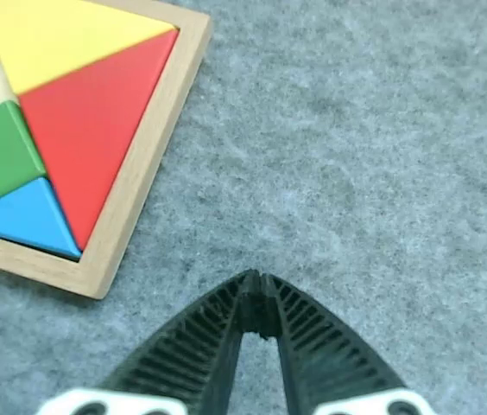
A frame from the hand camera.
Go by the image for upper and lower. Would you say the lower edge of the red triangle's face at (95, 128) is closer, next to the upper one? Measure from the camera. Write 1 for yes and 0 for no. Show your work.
Normal (right, down, forward): [-0.05, -0.22, -0.97]
Result: 1
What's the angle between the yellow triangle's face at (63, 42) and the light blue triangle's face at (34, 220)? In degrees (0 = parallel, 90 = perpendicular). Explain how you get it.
Normal (right, down, forward): [-0.06, -0.24, -0.97]
Other normal: [-0.08, -0.22, -0.97]
Result: 1 deg
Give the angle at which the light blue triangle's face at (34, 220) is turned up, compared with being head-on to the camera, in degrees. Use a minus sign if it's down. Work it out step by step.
Normal (right, down, forward): [-0.08, -0.22, -0.97]
Result: 13
